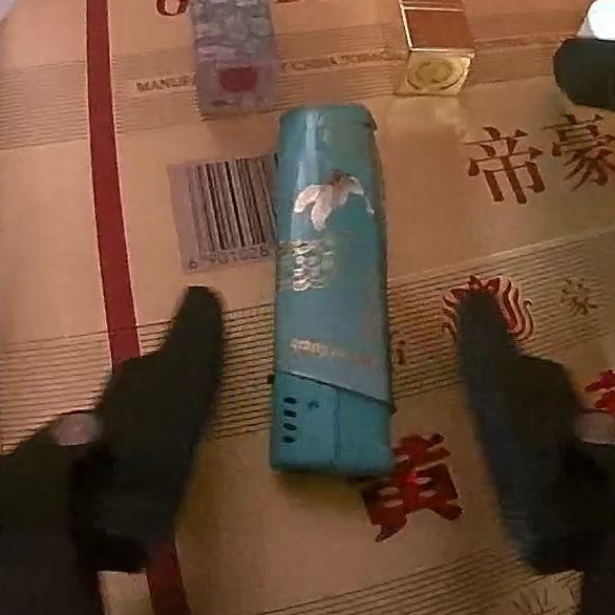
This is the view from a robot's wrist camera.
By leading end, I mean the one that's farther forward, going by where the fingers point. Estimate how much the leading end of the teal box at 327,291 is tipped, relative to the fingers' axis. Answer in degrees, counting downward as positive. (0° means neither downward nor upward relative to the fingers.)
-37
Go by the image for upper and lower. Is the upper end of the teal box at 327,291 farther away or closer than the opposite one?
Farther away
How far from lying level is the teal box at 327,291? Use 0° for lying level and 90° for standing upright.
4°
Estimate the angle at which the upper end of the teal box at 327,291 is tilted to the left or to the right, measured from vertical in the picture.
1° to the left
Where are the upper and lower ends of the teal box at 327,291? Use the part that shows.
326,104 and 330,477
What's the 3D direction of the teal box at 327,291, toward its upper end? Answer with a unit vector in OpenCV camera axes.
[0.01, -0.93, 0.38]
